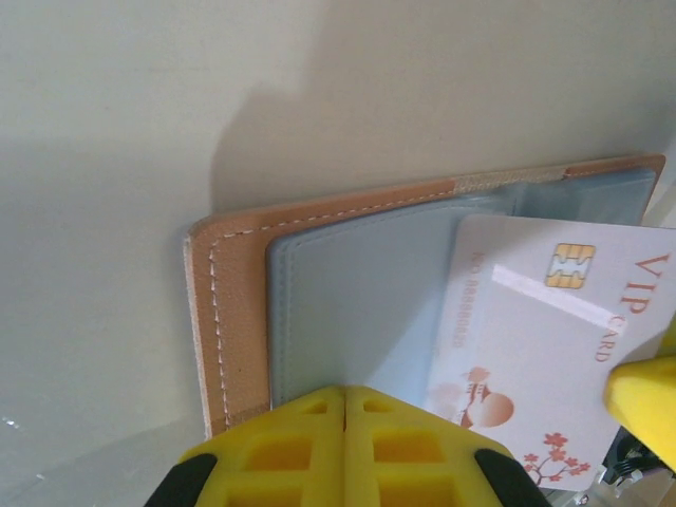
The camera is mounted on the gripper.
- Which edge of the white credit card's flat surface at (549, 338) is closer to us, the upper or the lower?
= upper
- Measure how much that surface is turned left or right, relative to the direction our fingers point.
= left by 2 degrees
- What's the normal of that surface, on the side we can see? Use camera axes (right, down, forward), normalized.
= x=-0.04, y=0.39, z=-0.92
